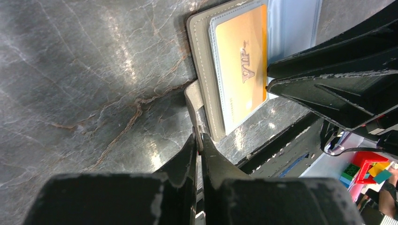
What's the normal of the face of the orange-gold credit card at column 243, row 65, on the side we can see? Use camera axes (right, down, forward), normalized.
(0.62, 0.35, -0.71)

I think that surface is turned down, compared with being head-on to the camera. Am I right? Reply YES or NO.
YES

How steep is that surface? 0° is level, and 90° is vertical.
2°

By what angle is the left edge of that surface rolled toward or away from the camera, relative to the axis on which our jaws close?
39° toward

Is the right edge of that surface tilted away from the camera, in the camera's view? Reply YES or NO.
YES

